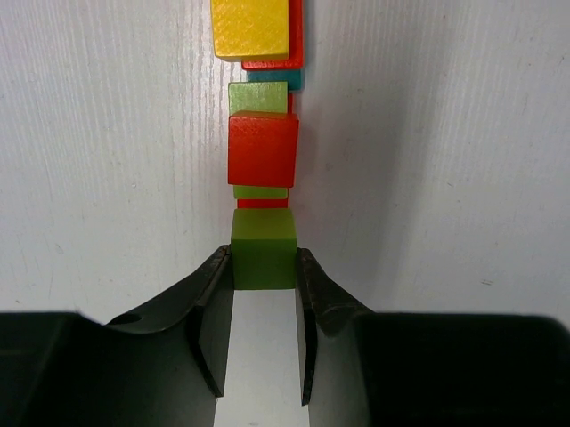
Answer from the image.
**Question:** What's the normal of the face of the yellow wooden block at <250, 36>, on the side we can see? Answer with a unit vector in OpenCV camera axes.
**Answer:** x=0.01, y=0.37, z=-0.93

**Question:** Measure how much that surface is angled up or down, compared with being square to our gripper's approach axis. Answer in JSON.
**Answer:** {"direction": "up", "degrees": 28}

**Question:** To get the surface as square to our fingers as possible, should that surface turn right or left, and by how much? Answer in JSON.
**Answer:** {"turn": "none", "degrees": 0}

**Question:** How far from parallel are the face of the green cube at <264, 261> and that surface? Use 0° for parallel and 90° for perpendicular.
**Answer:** 4 degrees.

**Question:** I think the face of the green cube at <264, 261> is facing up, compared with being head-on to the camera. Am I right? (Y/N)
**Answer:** N

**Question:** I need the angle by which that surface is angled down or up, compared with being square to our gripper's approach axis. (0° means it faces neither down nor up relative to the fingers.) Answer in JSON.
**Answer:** {"direction": "up", "degrees": 25}

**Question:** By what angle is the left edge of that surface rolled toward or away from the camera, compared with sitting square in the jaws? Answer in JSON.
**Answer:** {"direction": "toward", "degrees": 2}

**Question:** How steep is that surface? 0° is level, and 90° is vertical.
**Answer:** 6 degrees.

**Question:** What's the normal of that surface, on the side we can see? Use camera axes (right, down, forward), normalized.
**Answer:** x=0.03, y=0.43, z=-0.90

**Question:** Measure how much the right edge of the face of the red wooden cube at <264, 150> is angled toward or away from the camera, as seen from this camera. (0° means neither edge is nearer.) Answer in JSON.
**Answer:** {"direction": "toward", "degrees": 3}

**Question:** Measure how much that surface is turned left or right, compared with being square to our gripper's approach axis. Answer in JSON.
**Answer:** {"direction": "none", "degrees": 0}

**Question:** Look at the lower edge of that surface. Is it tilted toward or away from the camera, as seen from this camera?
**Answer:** Away.

